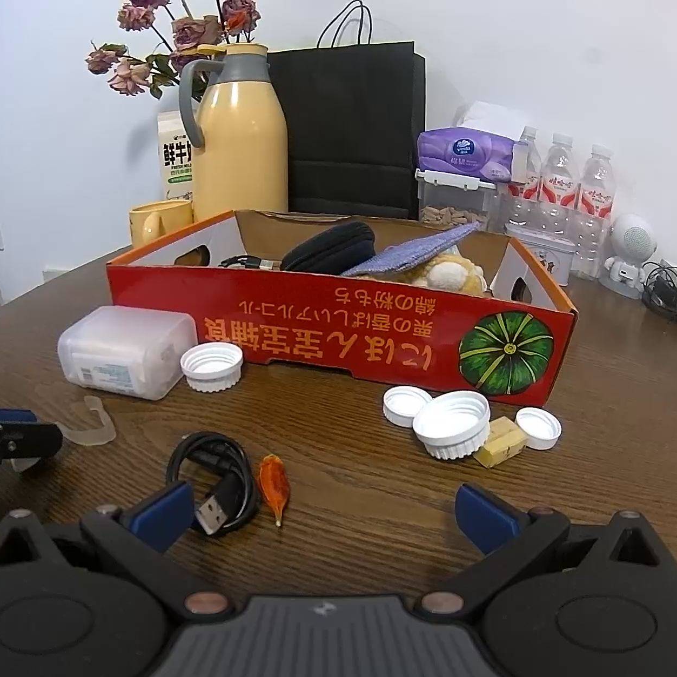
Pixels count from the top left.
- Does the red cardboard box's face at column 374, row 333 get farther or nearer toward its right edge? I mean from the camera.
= Nearer
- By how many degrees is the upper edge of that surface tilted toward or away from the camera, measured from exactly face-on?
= Toward the camera by 27 degrees
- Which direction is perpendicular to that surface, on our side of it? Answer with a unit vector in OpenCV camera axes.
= [-0.22, 0.47, -0.85]
